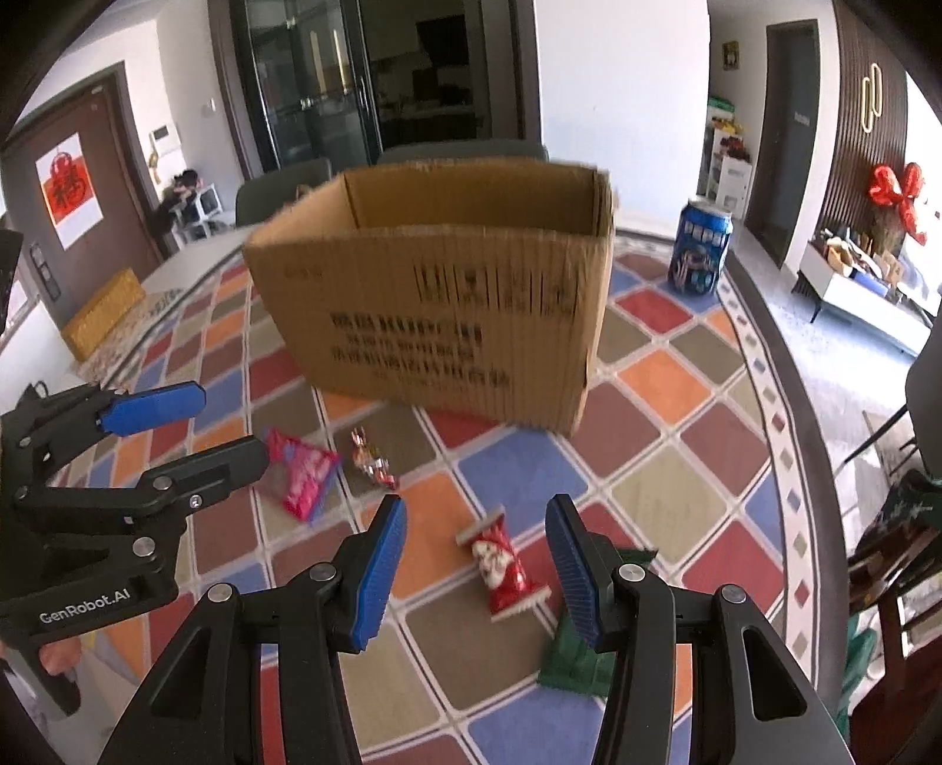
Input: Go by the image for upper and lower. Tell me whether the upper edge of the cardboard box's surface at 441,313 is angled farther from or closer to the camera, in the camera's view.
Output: closer
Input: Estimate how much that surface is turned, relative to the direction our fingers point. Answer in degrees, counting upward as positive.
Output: -39
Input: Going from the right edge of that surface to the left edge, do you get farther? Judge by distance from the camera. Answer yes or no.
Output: yes
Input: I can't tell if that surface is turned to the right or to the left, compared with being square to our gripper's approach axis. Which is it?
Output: left
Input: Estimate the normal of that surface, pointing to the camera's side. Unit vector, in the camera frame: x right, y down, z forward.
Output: (-0.29, 0.74, -0.61)
